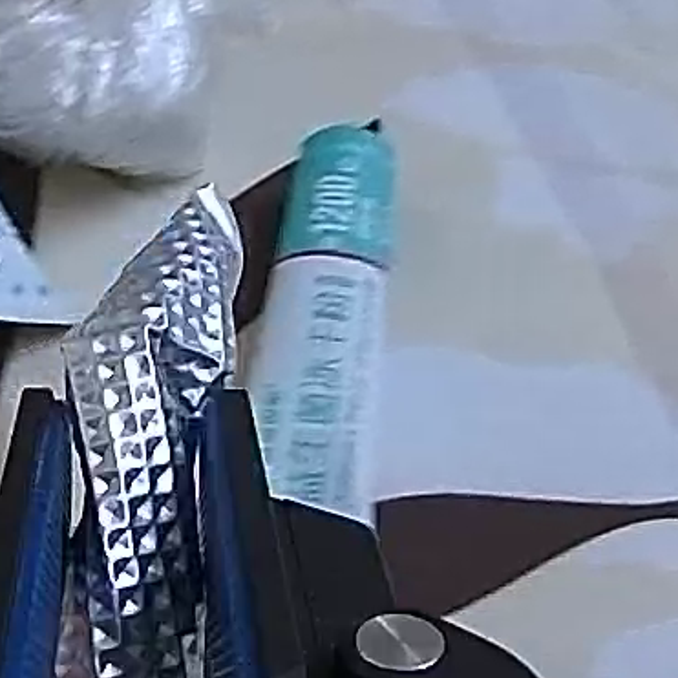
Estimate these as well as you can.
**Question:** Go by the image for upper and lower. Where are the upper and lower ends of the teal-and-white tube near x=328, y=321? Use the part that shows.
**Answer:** x=349, y=124 and x=304, y=516

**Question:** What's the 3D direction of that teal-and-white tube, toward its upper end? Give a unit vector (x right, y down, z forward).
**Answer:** (0.08, -0.81, 0.58)

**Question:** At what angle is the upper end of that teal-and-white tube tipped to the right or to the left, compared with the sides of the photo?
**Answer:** 7° to the right

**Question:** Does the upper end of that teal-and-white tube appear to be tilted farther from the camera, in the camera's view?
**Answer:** yes

